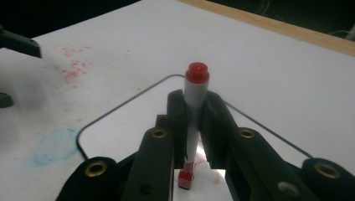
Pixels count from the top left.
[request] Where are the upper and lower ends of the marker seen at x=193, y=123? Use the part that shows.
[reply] x=199, y=62 and x=187, y=189
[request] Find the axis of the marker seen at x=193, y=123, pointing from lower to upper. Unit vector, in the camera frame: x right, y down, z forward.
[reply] [0.03, -0.84, -0.54]
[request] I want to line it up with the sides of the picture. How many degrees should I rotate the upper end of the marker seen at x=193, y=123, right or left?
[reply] turn it 6 deg left
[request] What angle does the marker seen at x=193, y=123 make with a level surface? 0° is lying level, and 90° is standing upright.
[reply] 75 deg
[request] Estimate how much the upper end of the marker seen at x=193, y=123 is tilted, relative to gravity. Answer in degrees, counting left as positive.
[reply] -3
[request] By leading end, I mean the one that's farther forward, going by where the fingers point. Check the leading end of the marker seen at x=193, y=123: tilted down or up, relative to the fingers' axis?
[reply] down
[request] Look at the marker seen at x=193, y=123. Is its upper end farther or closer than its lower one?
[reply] closer
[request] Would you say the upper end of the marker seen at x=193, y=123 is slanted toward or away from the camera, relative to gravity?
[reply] away
